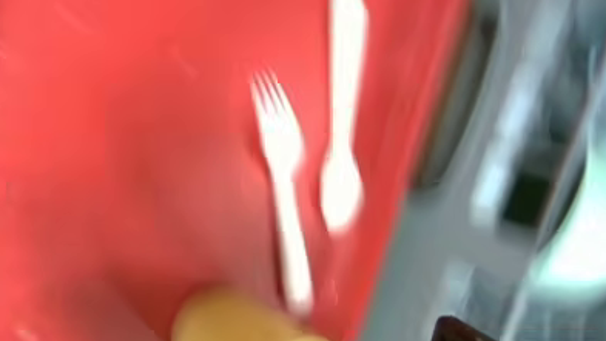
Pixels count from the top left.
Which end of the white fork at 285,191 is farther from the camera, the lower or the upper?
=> Lower.
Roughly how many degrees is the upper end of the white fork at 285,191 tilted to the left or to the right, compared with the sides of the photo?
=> 6° left.
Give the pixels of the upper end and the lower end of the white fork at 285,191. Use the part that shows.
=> 272,70 and 299,315
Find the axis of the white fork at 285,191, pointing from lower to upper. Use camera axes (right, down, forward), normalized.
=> (-0.09, -0.92, -0.37)
